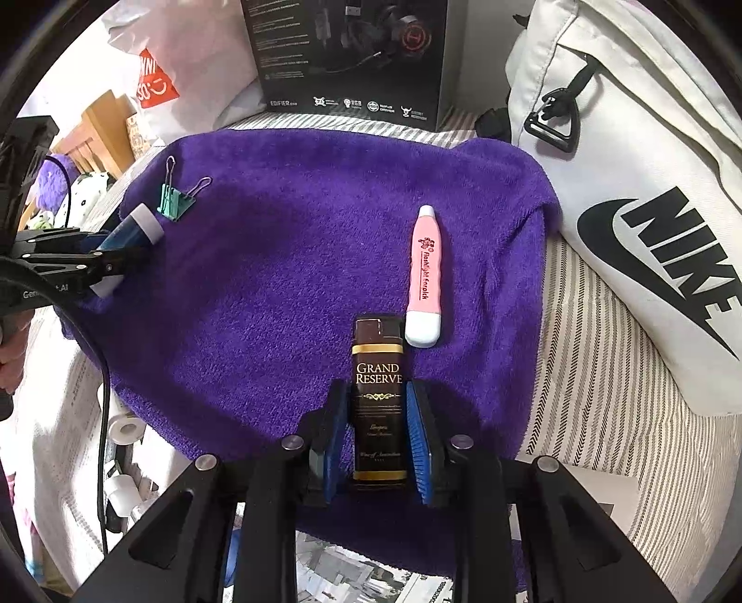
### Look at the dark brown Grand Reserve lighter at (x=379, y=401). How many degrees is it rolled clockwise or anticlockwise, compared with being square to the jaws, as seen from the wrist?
0°

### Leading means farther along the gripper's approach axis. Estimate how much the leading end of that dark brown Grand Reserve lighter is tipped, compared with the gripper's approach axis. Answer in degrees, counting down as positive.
-50

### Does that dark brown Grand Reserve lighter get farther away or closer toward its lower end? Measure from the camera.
closer

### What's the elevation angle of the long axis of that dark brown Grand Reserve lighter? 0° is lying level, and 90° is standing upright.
1°

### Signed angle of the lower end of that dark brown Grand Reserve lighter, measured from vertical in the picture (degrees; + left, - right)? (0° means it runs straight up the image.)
0

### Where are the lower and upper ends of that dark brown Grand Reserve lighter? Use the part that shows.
(x=379, y=487) and (x=379, y=314)

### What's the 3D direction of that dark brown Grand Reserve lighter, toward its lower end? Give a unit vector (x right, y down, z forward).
(-0.01, 0.88, -0.47)

